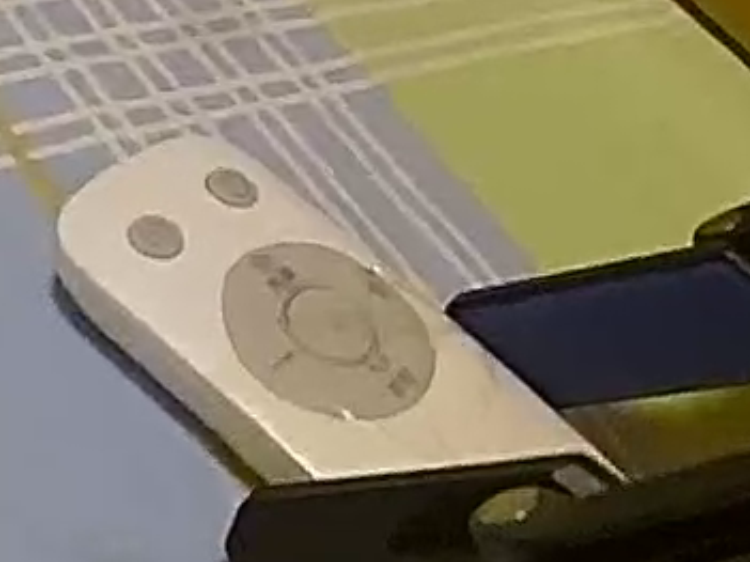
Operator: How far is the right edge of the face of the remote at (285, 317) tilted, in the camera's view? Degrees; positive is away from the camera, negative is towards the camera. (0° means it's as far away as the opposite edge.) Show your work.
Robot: Normal (right, down, forward): x=0.24, y=-0.68, z=-0.69
Result: 16
